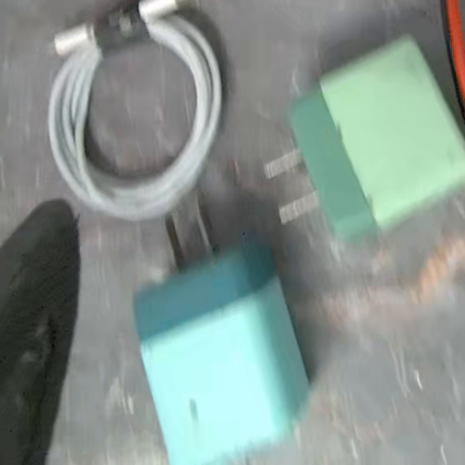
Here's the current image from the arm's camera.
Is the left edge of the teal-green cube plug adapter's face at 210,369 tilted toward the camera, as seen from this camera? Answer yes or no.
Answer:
no
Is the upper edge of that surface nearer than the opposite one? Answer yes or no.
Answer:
yes
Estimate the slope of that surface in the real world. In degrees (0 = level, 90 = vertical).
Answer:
4°
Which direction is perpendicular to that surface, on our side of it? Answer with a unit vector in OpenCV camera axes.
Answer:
[-0.34, 0.18, -0.92]
